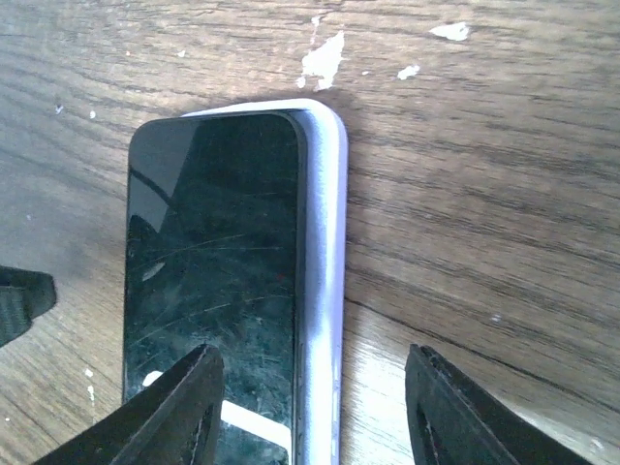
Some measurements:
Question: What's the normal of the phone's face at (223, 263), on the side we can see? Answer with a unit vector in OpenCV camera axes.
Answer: (-0.39, 0.00, -0.92)

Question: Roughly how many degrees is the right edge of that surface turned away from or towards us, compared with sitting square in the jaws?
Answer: Towards us by 22 degrees

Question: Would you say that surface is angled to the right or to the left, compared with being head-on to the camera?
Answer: To the left

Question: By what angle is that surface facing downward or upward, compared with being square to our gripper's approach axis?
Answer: Upward by 25 degrees

